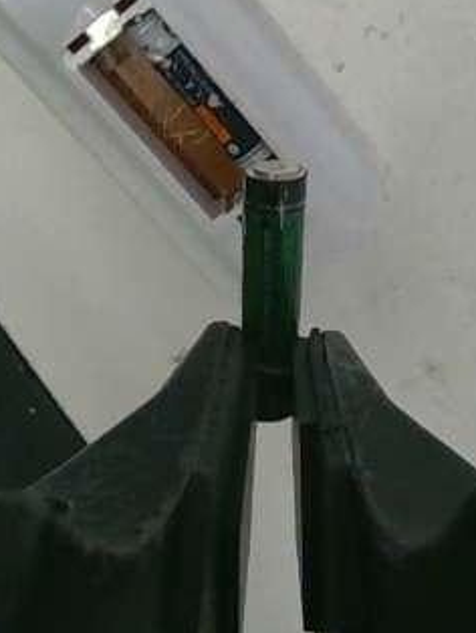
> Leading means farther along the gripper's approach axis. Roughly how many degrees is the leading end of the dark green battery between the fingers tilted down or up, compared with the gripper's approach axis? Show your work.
Ends: upper <273, 160>; lower <268, 420>
Axis, lower to upper (right, down, forward): x=0.00, y=-0.92, z=-0.40
Fingers: x=0.03, y=-0.82, z=0.57
Result: 58 degrees up
